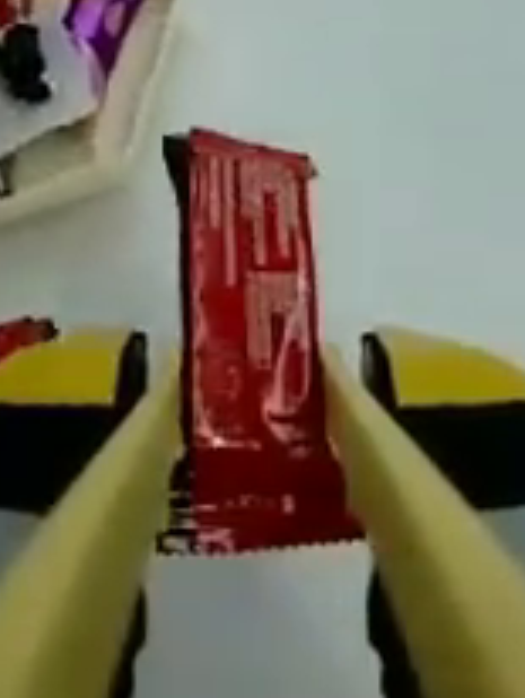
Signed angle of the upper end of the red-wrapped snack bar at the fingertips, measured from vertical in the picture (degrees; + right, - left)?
-4
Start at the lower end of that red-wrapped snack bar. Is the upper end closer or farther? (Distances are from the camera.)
farther
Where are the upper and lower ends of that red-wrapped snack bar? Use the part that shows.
<237, 130> and <266, 549>
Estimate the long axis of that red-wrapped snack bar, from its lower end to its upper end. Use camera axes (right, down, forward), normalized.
[-0.07, -0.90, 0.42]
